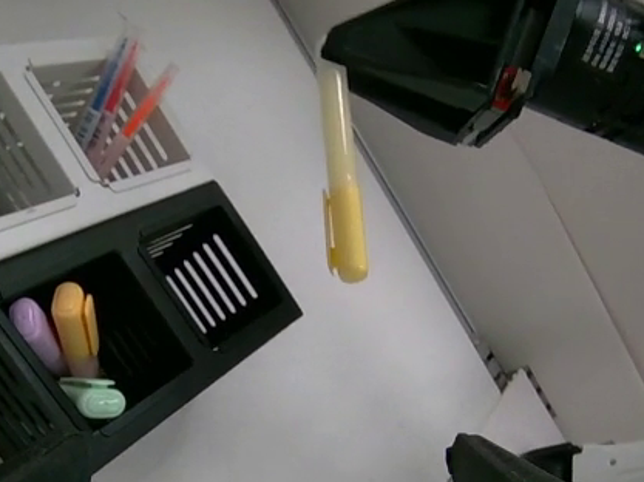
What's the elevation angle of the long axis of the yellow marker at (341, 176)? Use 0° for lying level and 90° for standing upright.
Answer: 11°.
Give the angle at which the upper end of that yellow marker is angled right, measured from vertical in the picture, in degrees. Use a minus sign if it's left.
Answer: -5
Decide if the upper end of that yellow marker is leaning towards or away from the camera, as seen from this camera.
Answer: Away.
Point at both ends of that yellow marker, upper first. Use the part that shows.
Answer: (332, 59) and (350, 282)
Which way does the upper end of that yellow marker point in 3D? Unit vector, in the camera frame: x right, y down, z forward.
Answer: x=-0.07, y=-0.94, z=0.33
